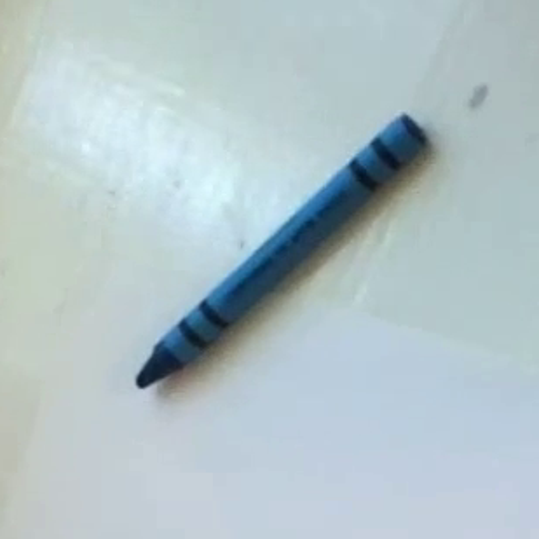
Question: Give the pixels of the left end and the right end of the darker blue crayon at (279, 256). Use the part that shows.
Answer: (139, 387) and (419, 125)

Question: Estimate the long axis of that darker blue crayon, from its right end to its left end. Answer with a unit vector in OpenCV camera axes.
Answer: (-0.70, 0.66, 0.28)

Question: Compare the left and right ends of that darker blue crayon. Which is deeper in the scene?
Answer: the left end

